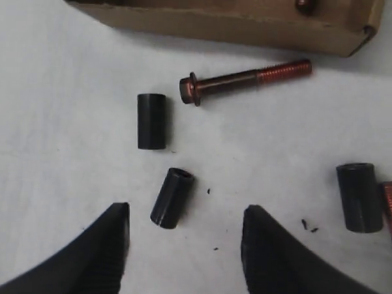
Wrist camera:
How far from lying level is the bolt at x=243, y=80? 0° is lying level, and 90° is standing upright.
5 degrees.
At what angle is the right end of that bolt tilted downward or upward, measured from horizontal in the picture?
11 degrees upward.
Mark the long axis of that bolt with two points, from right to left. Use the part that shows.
x=311, y=66 and x=180, y=92
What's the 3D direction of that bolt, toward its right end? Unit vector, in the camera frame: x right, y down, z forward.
[0.98, -0.16, -0.15]
